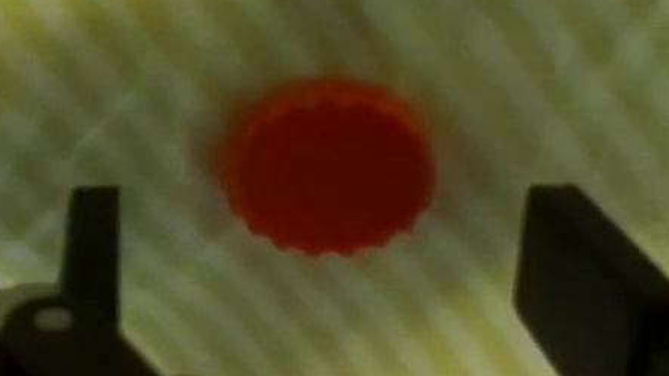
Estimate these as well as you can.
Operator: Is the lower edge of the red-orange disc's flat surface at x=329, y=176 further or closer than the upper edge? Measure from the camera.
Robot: further
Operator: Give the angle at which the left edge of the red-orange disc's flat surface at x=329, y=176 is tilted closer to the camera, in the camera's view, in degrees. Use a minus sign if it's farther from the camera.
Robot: 8
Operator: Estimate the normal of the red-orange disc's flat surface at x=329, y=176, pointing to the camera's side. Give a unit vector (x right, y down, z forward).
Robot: (0.11, 0.58, -0.81)
